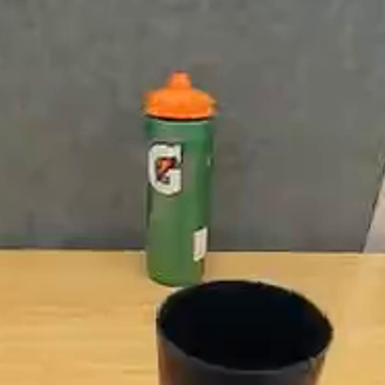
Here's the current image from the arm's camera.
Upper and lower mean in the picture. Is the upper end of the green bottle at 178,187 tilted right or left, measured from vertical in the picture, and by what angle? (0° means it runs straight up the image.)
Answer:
Right by 2 degrees.
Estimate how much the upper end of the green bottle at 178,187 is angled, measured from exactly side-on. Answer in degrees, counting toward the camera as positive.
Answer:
16
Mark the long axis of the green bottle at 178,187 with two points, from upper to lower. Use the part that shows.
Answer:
182,73 and 175,286
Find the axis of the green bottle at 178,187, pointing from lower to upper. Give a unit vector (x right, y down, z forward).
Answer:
[0.04, -0.96, -0.28]
